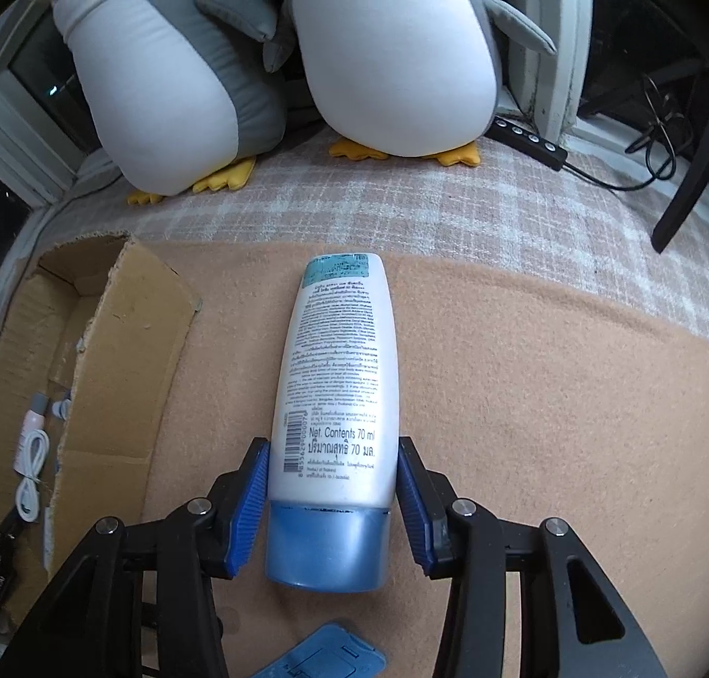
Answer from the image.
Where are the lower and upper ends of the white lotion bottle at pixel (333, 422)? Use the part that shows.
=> (318, 590) and (346, 251)
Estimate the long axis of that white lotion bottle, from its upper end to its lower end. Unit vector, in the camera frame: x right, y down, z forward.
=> [-0.05, 0.86, -0.50]
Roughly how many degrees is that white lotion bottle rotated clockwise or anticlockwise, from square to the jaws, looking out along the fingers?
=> Clockwise by 6°
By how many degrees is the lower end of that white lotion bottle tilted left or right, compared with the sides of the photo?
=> Left by 5°
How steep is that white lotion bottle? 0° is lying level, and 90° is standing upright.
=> 7°
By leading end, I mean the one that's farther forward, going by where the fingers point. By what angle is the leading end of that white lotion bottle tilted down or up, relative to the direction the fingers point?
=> Up by 49°
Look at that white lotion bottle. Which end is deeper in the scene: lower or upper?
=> Upper
